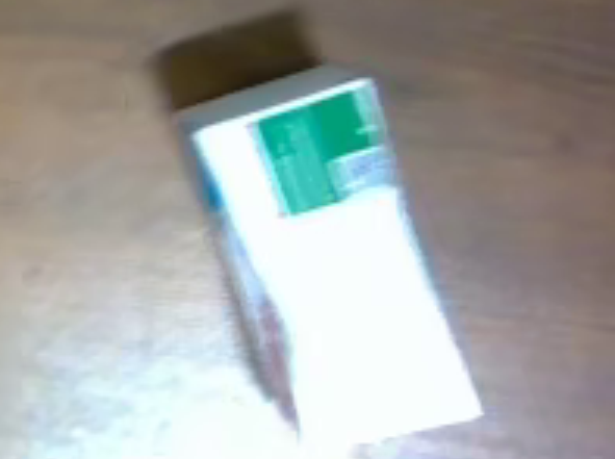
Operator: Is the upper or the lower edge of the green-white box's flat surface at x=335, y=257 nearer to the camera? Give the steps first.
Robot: Normal (right, down, forward): x=0.39, y=0.32, z=-0.86
Result: Upper
